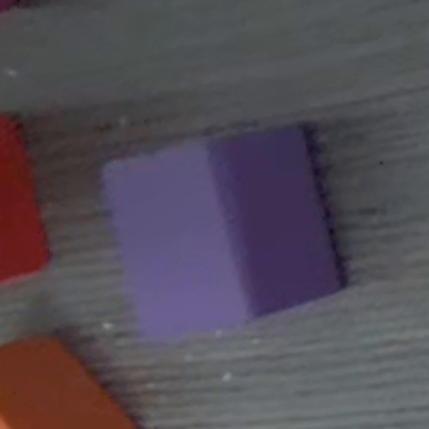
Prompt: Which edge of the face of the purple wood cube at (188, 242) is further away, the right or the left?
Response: left

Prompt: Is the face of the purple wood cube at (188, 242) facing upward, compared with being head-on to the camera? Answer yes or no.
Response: no

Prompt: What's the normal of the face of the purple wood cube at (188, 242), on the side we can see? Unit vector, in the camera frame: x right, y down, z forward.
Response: [-0.83, 0.22, -0.50]

